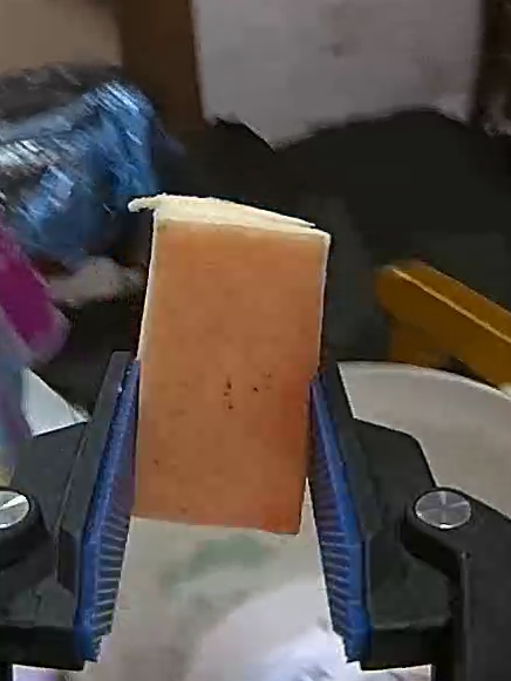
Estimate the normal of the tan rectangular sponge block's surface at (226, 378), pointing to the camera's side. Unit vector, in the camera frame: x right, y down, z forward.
[0.08, 0.08, -0.99]
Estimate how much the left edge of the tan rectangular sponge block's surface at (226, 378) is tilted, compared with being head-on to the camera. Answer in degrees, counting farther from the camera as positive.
-2
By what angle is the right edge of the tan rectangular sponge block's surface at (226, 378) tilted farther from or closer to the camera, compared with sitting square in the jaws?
2 deg farther from the camera
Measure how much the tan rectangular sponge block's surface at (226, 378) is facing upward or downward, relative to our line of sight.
8 deg downward
